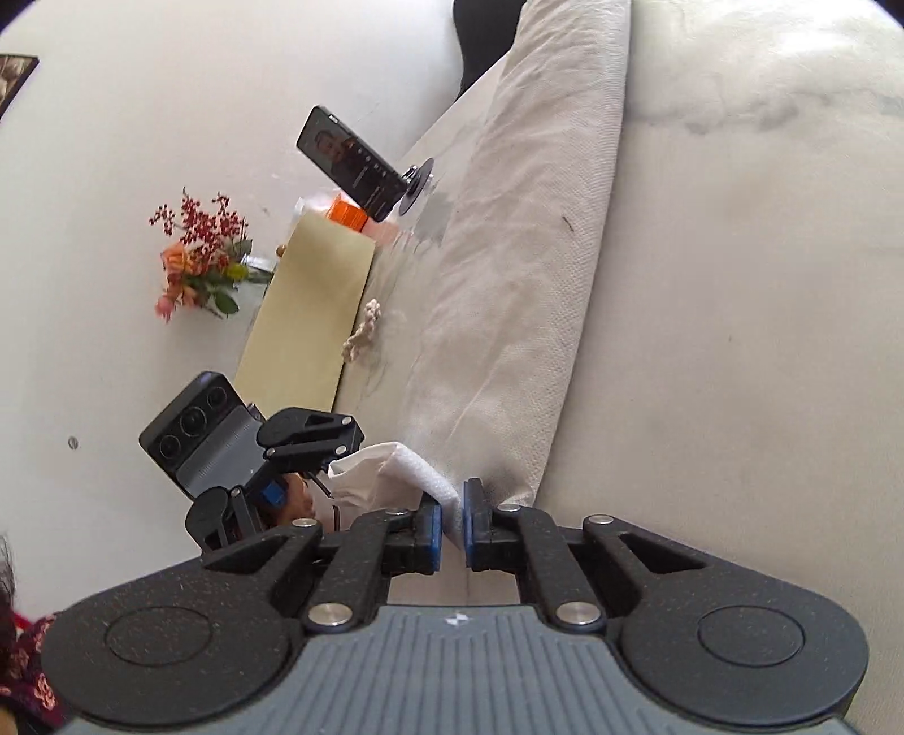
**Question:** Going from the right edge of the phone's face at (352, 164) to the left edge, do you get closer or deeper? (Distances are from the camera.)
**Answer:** Deeper.

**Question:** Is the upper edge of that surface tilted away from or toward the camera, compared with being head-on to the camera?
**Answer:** Toward the camera.

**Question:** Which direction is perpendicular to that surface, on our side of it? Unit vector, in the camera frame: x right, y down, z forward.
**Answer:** (-0.44, 0.62, -0.65)

